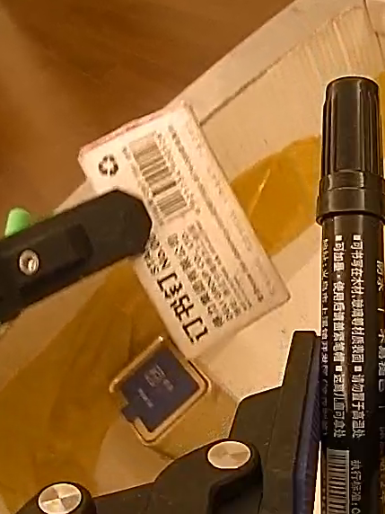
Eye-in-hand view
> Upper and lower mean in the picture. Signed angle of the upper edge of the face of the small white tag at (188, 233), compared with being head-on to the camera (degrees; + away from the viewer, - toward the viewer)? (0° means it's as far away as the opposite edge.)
5
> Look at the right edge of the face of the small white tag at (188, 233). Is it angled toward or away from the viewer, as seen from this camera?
Away.
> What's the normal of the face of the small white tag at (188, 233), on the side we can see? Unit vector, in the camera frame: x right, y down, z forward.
[0.16, -0.04, -0.99]
